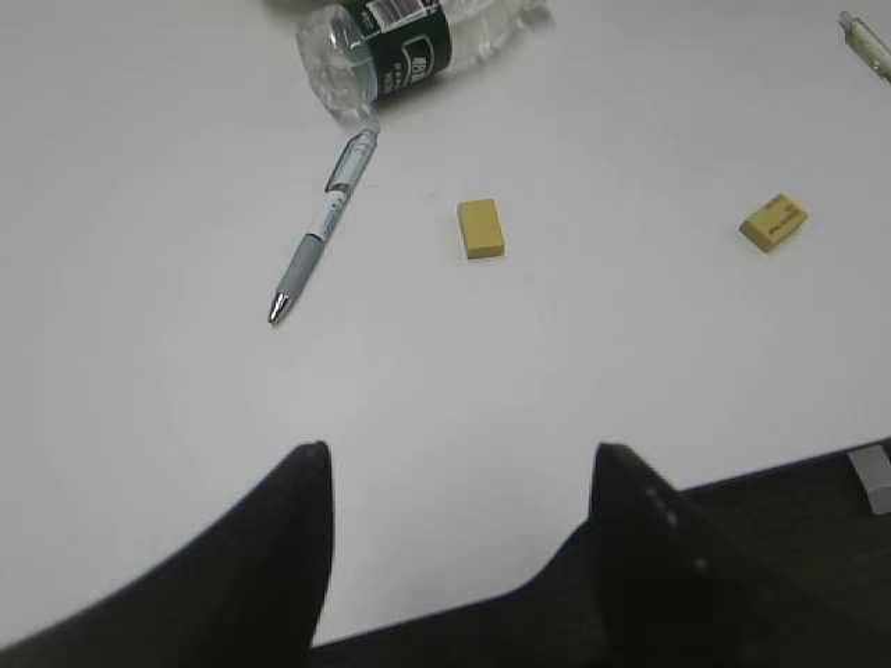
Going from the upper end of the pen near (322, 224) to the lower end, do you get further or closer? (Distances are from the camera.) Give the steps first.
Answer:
Ends: lower (273, 325); upper (371, 122)
Axis, upper to lower (right, down, forward): [-0.29, 0.85, -0.44]
Result: Closer.
